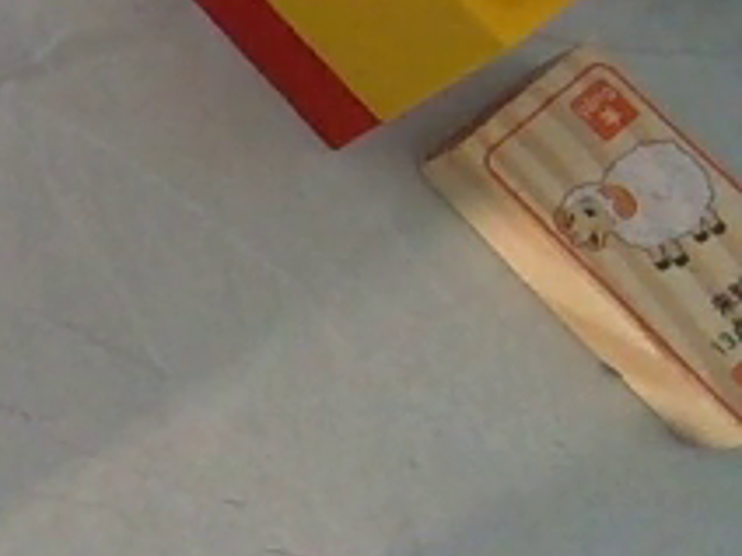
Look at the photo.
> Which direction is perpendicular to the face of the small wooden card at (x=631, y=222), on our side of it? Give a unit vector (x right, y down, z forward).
(0.35, -0.14, -0.93)
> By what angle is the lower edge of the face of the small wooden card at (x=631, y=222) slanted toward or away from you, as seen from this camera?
toward by 11 degrees
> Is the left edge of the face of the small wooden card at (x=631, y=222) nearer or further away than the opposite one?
nearer
